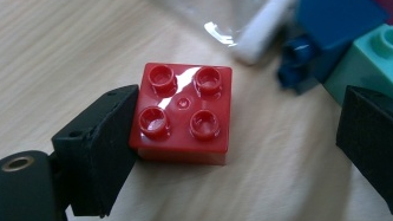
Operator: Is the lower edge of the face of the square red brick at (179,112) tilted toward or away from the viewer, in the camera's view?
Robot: Toward the viewer.
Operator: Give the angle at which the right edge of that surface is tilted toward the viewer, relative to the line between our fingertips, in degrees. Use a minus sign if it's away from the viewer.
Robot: 4
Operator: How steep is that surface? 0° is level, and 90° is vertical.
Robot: 5°.
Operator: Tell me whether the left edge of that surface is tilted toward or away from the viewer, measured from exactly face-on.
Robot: Away from the viewer.
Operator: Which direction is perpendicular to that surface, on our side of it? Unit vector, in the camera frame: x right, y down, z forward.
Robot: (-0.17, -0.38, -0.91)
